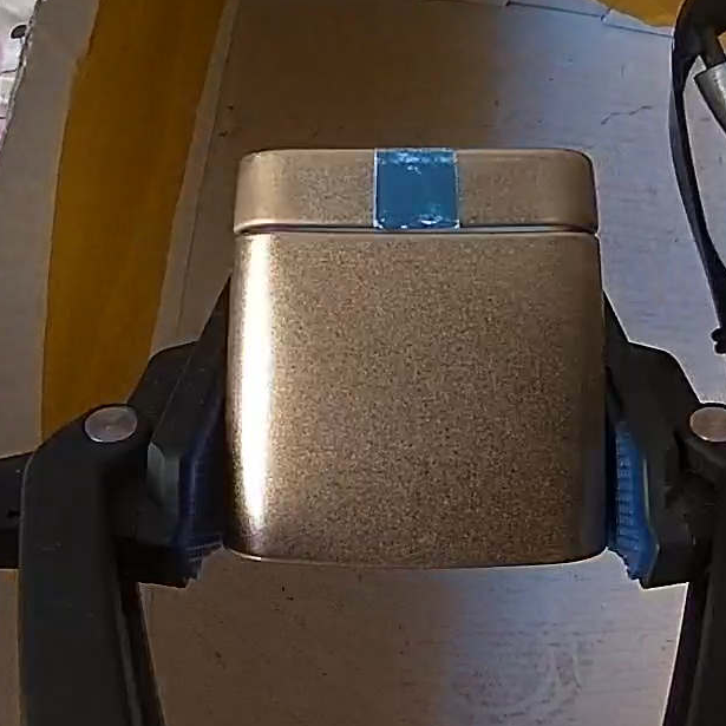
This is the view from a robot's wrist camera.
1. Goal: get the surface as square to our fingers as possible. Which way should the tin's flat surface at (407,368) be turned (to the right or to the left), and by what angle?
0°
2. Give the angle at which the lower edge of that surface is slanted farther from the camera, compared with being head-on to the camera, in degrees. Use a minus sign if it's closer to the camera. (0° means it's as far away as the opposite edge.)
2
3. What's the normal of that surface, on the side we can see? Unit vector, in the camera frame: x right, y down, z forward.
(-0.05, 0.03, -1.00)
